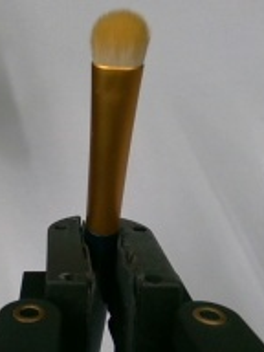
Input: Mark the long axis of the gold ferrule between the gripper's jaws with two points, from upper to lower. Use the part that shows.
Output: column 118, row 65 and column 103, row 235
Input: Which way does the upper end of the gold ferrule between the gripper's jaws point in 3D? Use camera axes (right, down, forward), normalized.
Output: x=0.11, y=-0.83, z=-0.55
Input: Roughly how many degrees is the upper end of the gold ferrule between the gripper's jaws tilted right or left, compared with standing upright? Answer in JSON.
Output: {"direction": "right", "degrees": 5}
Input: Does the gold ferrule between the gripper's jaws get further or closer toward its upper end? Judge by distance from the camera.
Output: Closer.
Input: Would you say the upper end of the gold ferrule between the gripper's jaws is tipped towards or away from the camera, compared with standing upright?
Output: Away.
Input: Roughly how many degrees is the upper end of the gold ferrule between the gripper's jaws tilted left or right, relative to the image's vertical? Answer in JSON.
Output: {"direction": "right", "degrees": 5}
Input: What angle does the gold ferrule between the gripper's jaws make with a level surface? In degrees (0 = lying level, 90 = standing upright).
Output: 65°.
